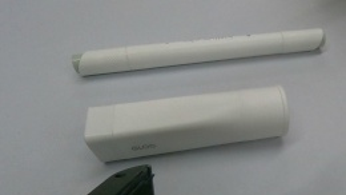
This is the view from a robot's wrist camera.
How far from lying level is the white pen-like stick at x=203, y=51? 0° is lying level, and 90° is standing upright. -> 0 deg
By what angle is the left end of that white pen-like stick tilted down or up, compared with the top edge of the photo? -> 6 deg down
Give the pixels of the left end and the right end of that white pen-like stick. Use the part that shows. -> x=73, y=65 and x=324, y=38
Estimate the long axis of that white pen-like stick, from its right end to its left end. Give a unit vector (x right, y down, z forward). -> (-0.99, 0.15, 0.07)
